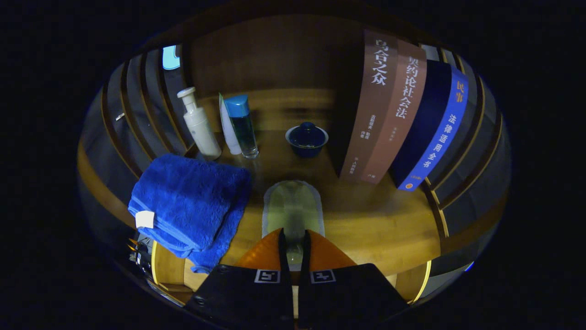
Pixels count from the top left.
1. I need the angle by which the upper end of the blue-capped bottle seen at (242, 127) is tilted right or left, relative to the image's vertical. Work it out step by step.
Ends: upper (234, 96); lower (252, 158)
Result: 16° left
